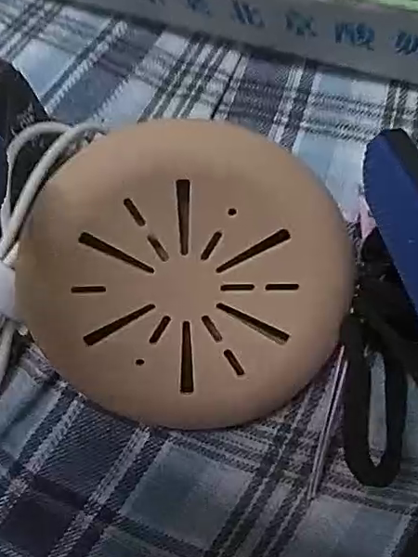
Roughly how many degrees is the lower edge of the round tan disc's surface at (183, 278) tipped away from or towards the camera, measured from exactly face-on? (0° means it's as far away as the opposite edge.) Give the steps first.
Normal (right, down, forward): x=0.00, y=0.28, z=-0.96
Result: 16° away
